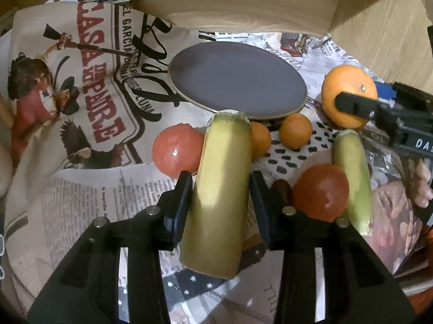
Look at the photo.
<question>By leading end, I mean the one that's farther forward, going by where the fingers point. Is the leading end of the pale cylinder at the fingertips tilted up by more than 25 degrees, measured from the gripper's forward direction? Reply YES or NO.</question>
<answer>YES</answer>
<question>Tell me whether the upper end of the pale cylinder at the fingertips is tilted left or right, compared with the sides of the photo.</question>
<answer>Right</answer>
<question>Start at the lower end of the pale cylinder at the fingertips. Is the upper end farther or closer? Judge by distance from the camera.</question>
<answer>Farther</answer>
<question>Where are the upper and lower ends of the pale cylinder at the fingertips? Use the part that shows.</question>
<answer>(233, 111) and (205, 276)</answer>
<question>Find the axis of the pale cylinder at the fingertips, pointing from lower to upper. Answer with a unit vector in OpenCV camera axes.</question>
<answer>x=0.17, y=-0.89, z=0.43</answer>
